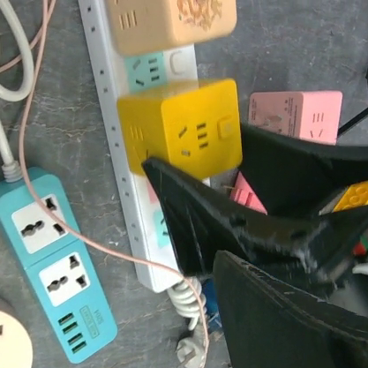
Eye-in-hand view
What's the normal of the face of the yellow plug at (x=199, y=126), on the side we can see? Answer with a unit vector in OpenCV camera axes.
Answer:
[0.58, 0.19, -0.79]
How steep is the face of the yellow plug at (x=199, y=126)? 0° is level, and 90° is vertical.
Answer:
5 deg
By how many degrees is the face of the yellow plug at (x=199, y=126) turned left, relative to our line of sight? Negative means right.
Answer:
-37
